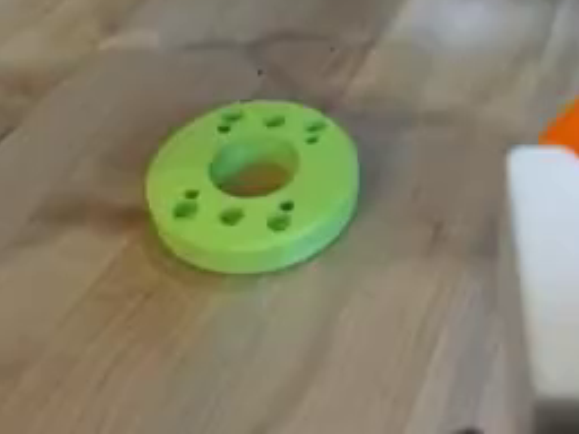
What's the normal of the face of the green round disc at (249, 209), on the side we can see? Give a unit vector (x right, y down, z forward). [-0.08, -0.64, -0.76]
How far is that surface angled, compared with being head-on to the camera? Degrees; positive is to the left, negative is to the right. 8
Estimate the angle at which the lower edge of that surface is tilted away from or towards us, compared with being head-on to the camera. 41° towards
